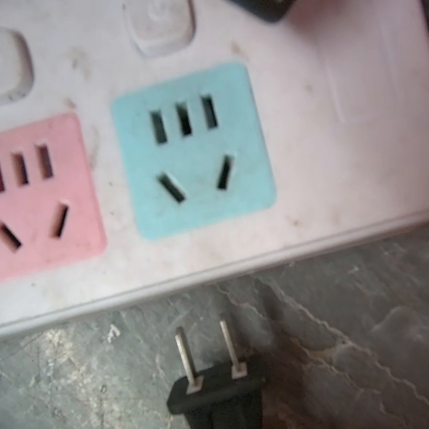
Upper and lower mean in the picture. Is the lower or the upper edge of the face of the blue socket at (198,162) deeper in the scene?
upper
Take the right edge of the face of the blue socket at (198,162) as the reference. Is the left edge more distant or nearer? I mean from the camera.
more distant
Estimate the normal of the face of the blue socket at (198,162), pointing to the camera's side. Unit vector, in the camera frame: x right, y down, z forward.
x=-0.12, y=-0.19, z=-0.98
